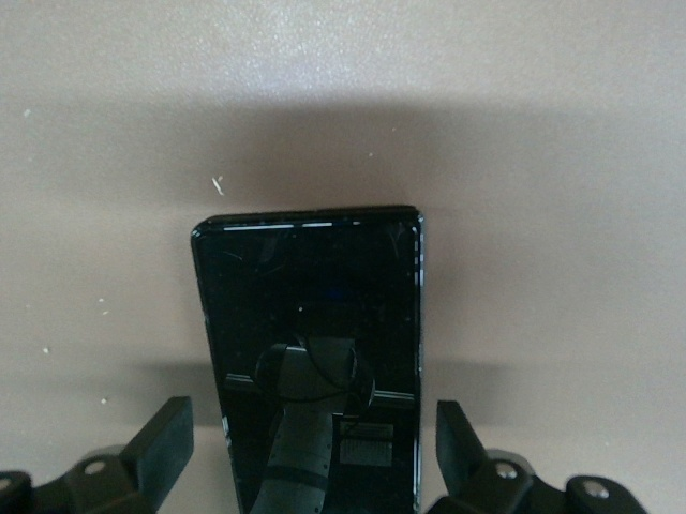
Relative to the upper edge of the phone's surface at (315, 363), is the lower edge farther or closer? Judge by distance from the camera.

farther

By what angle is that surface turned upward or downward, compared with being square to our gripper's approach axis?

10 deg down

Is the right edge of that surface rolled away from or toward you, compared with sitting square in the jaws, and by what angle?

1 deg toward

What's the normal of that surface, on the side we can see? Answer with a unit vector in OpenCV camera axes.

[-0.02, 0.28, -0.96]

